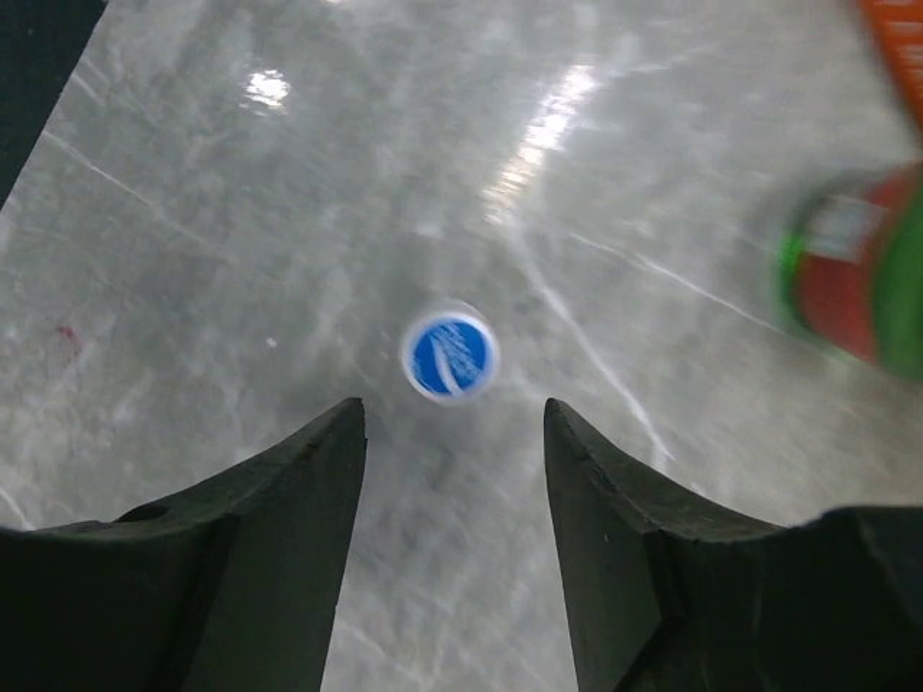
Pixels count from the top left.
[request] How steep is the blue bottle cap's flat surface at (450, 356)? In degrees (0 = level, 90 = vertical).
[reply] 2 deg
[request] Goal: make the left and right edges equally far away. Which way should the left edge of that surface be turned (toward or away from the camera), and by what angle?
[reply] turn it 9 deg away from the camera
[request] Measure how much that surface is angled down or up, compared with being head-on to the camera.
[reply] 16 deg down
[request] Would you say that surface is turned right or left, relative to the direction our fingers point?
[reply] right
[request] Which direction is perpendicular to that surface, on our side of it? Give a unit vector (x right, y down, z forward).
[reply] (0.17, 0.26, -0.95)
